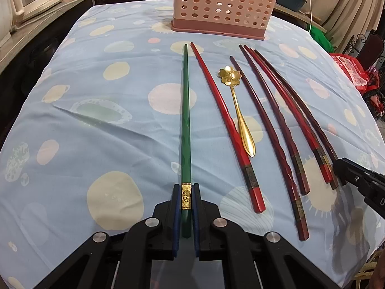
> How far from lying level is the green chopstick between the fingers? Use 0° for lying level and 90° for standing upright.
2 degrees.
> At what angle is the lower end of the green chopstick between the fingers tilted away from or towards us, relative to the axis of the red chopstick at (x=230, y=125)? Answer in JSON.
{"direction": "towards", "degrees": 3}
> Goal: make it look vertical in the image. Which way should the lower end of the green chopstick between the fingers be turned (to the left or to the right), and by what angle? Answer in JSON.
{"turn": "none", "degrees": 0}
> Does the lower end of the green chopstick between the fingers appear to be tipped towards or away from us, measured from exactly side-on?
Towards.
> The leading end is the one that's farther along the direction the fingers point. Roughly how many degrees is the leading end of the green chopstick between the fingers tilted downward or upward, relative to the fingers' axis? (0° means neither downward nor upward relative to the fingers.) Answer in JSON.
{"direction": "up", "degrees": 44}
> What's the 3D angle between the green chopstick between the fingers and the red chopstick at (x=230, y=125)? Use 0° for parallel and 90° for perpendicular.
12 degrees.
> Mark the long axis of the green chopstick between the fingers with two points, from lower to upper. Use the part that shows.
(x=186, y=237) and (x=185, y=44)
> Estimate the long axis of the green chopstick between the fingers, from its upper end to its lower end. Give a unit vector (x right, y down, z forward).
[0.03, 0.86, -0.51]
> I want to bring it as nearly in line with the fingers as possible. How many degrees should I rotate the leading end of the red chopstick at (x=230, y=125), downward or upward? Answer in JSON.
{"turn": "down", "degrees": 46}
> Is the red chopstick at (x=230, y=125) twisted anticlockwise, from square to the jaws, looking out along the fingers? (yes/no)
Yes.
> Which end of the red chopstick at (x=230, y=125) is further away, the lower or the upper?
The upper end.
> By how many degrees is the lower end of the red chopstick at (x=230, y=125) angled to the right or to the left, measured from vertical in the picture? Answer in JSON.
{"direction": "right", "degrees": 22}
